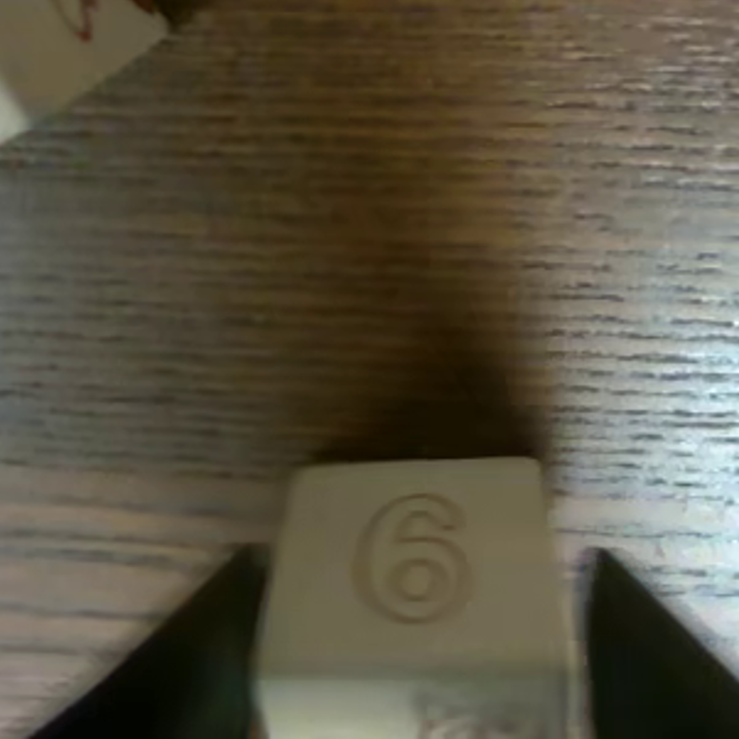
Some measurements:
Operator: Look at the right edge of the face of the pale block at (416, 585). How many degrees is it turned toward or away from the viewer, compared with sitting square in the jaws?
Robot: 4 deg toward
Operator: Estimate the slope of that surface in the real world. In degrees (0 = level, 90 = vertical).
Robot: 87 deg
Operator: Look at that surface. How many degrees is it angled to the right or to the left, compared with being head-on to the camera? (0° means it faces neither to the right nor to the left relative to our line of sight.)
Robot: 5 deg left
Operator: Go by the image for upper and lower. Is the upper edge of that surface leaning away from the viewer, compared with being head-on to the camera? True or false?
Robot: True
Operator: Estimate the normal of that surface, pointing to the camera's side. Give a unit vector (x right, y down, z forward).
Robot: x=-0.10, y=-0.80, z=-0.60
